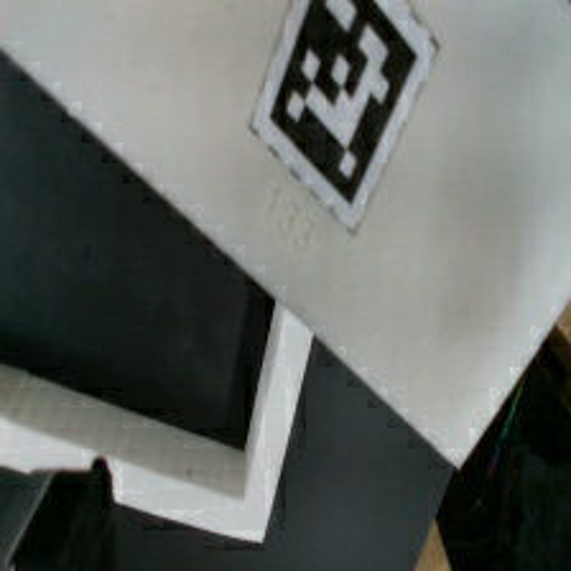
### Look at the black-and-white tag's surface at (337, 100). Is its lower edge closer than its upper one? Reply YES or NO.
NO

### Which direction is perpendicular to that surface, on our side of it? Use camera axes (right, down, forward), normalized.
(0.03, 0.52, -0.85)

